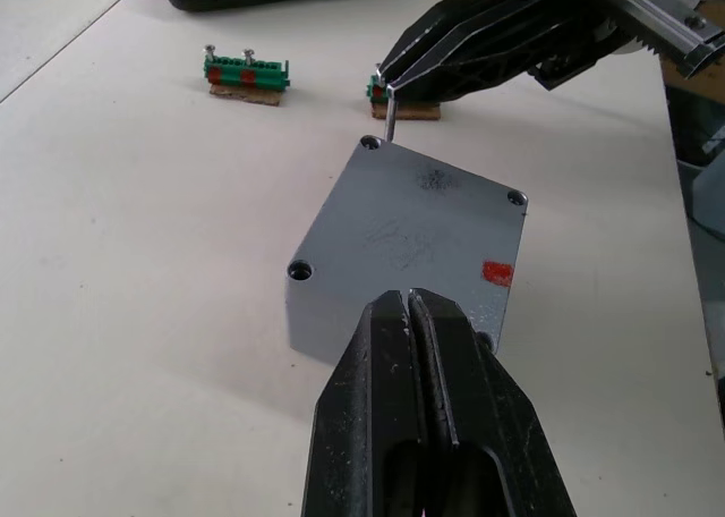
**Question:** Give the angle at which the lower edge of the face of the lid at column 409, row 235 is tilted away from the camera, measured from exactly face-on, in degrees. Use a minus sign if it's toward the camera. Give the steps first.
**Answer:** Normal (right, down, forward): [0.10, -0.55, -0.83]
Result: -37

